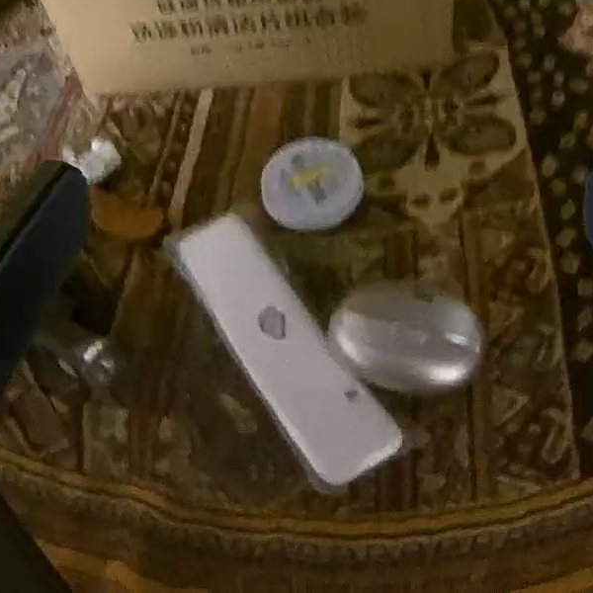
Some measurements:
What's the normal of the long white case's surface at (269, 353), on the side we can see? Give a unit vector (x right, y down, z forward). [-0.24, -0.37, -0.90]
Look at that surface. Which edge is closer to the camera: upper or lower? Lower
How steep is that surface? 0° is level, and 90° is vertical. 5°
